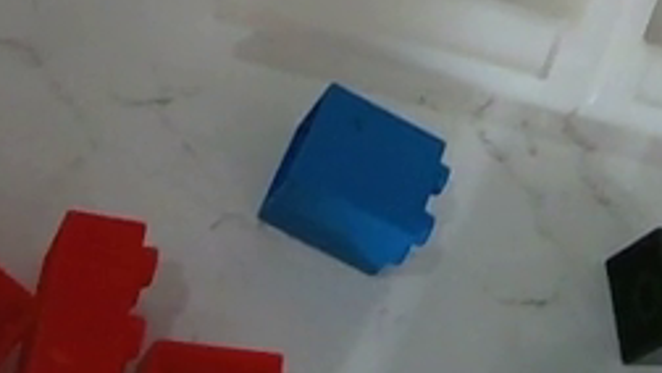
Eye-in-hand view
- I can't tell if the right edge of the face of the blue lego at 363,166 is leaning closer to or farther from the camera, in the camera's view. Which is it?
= farther
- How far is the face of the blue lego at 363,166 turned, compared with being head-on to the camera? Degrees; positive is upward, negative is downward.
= 22
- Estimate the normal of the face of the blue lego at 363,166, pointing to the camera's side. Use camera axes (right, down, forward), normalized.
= x=0.32, y=-0.34, z=-0.88
